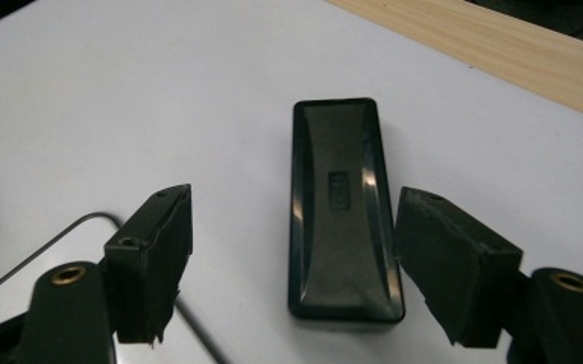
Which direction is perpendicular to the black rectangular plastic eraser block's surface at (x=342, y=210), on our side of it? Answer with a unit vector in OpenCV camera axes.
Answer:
x=-0.09, y=-0.46, z=-0.89
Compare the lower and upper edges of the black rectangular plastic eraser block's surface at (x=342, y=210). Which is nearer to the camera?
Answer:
Lower.
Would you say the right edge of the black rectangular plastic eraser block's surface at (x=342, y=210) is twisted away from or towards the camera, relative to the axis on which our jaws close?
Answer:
Towards.
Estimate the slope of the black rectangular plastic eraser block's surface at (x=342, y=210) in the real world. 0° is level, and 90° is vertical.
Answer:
2°.
